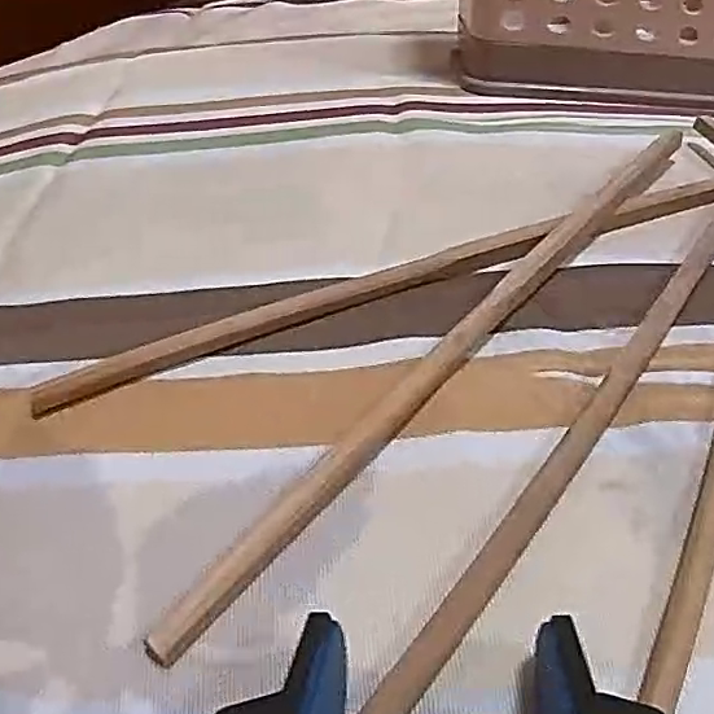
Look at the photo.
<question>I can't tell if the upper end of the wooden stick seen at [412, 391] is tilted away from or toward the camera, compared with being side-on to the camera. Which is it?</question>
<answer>away</answer>
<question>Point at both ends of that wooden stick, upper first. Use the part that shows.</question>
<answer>[677, 130] and [153, 658]</answer>
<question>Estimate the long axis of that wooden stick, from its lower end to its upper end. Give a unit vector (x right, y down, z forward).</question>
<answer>[0.60, -0.54, 0.59]</answer>
